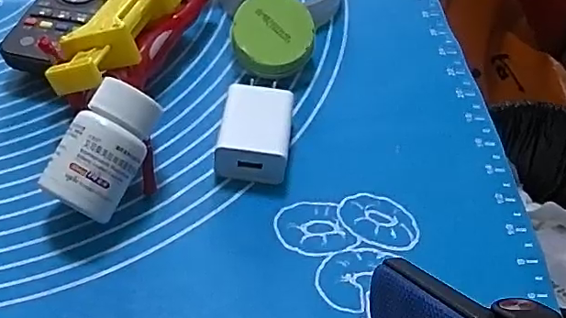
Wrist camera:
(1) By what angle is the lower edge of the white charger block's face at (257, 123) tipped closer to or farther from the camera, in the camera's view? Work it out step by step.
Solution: Normal (right, down, forward): (0.09, -0.66, -0.75)
Result: 44° closer to the camera
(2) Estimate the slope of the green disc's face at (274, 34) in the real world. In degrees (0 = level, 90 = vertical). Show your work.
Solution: Normal (right, down, forward): (0.05, -0.28, -0.96)
Up: (0.10, -0.66, -0.75)
Result: 25°
